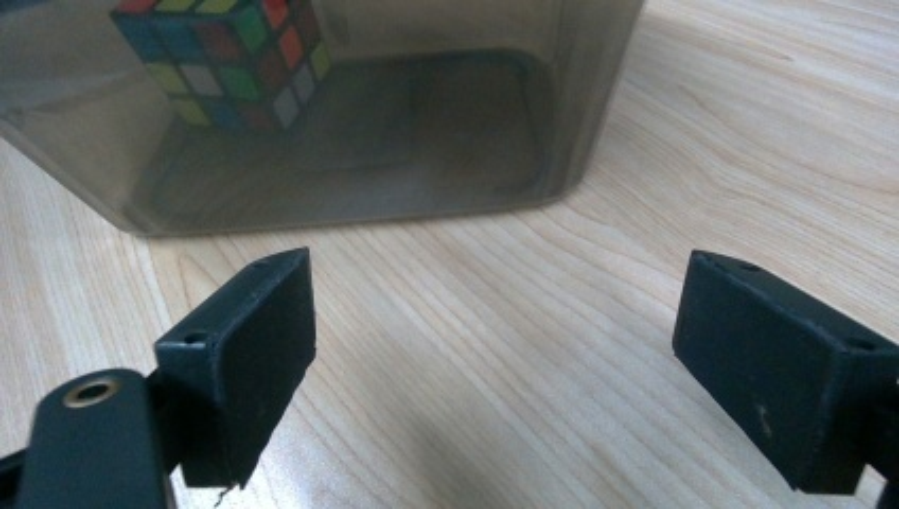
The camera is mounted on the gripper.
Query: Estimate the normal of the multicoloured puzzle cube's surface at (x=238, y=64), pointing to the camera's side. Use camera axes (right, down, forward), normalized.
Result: [0.07, 0.85, -0.52]
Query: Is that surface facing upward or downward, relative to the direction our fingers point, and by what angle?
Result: 41° downward
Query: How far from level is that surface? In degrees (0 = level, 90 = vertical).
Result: 84°
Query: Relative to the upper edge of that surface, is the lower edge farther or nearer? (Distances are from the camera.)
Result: farther
